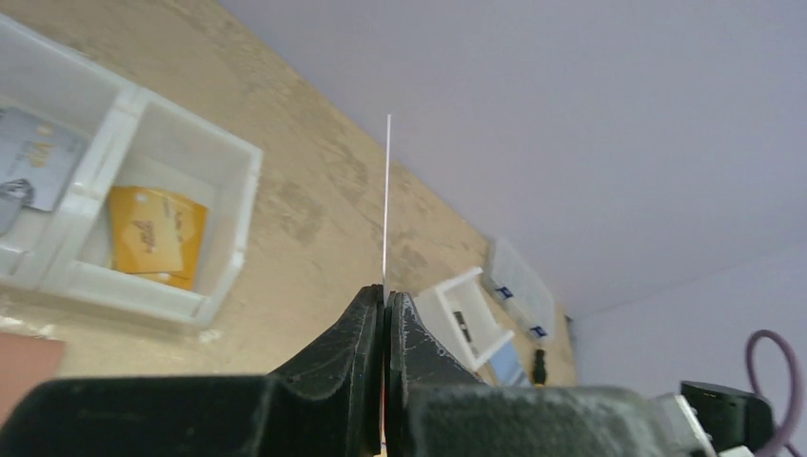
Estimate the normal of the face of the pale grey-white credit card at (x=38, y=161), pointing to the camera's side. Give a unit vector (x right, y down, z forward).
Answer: (0.70, -0.43, -0.56)
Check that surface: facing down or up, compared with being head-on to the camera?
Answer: up
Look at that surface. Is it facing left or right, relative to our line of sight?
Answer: right
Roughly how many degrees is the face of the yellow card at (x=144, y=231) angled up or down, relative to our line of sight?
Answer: 27° up
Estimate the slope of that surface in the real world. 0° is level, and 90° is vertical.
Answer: 1°
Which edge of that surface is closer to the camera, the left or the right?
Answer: left
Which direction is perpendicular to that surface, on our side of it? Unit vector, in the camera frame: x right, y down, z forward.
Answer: (0.71, -0.44, -0.55)
